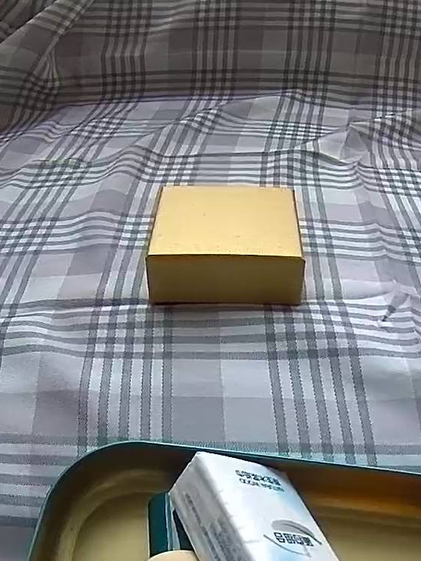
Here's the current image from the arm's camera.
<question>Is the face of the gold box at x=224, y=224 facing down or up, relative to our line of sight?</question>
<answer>up</answer>
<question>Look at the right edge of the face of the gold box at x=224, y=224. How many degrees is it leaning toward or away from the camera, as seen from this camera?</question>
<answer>0°</answer>
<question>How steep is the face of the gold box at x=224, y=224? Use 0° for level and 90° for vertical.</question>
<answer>1°</answer>
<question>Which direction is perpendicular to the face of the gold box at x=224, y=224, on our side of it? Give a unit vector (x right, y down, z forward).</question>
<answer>(-0.01, -0.79, -0.61)</answer>
